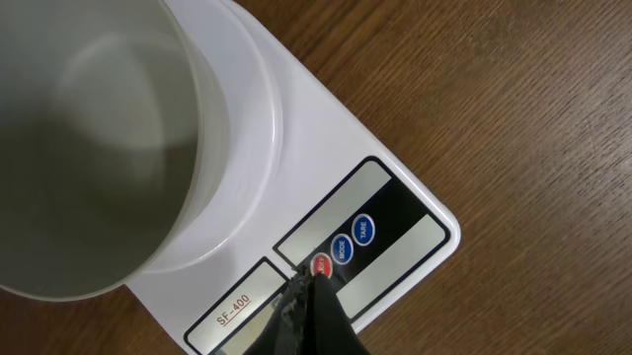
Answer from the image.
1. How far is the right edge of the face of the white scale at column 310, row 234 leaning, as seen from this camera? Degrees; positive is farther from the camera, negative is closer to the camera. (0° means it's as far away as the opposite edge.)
-8
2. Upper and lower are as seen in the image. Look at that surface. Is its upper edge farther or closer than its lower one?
closer
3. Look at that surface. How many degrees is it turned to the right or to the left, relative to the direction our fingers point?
7 deg left
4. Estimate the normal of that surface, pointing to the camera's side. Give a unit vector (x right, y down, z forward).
[-0.12, 0.12, -0.99]
